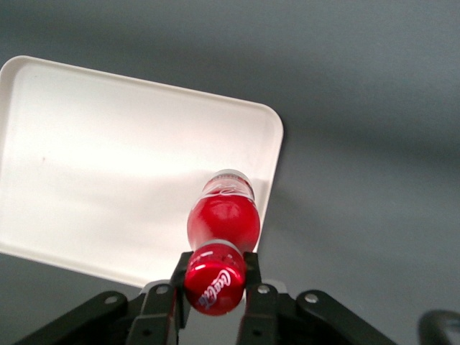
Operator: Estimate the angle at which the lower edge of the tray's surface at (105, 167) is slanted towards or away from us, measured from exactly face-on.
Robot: away from us by 3 degrees
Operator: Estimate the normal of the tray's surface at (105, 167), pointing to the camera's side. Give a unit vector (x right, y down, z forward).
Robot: [-0.07, 0.06, -1.00]
